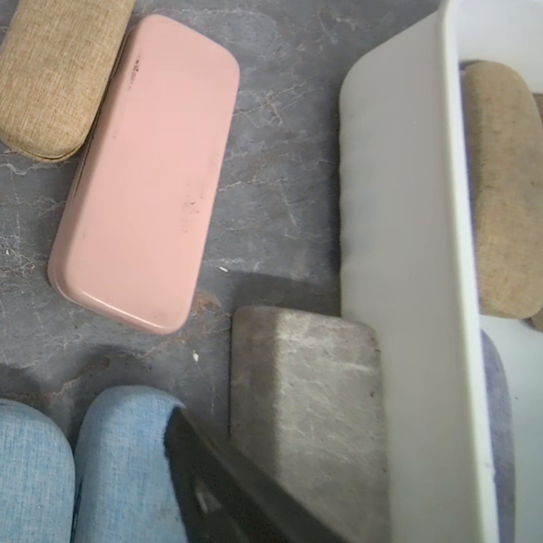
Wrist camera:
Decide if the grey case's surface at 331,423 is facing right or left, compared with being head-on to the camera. right
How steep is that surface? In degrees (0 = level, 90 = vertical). 1 degree
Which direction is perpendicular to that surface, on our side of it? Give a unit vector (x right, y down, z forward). (0.71, -0.06, -0.70)
